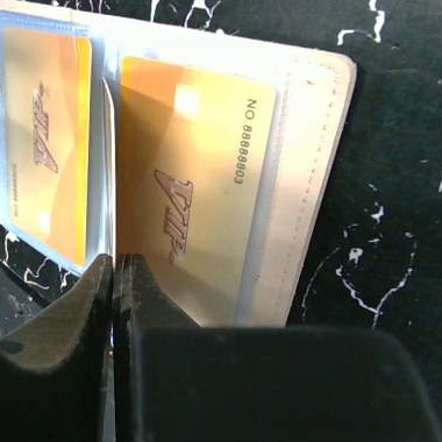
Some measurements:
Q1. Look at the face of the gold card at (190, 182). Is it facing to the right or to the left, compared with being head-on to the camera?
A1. Left

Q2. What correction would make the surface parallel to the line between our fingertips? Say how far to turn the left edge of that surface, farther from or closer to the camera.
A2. Turn it closer to the camera by 39 degrees

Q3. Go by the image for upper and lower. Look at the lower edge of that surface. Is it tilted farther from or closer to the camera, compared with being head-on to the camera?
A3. Farther

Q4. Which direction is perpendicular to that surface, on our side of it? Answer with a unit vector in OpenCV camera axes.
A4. [-0.46, 0.29, -0.84]

